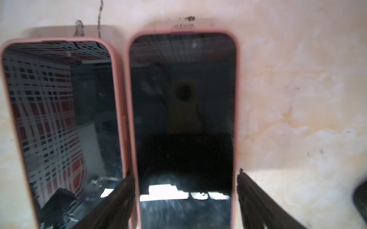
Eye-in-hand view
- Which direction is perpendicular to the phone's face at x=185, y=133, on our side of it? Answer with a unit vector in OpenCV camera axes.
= [-0.02, 0.16, -0.99]
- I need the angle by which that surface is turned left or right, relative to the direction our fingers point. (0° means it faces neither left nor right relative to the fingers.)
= 1° left.
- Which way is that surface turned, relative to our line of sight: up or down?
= Down.
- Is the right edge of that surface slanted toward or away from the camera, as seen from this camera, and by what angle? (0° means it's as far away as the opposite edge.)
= 0°.
